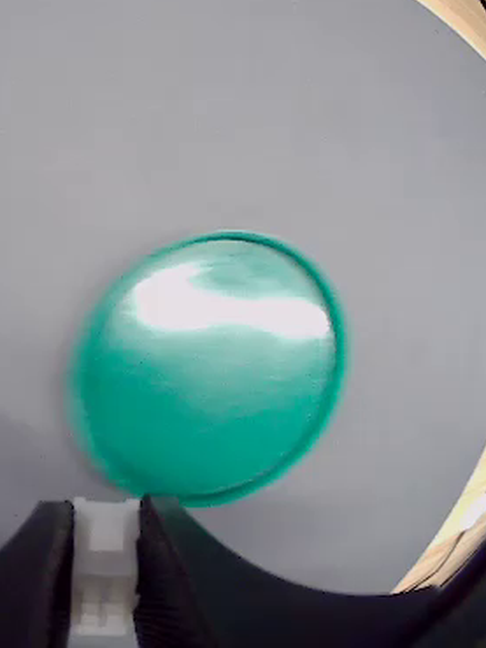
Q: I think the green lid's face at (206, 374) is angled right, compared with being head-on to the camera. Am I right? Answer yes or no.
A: Yes
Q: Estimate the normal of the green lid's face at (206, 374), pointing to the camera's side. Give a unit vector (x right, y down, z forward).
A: (0.26, 0.07, -0.96)
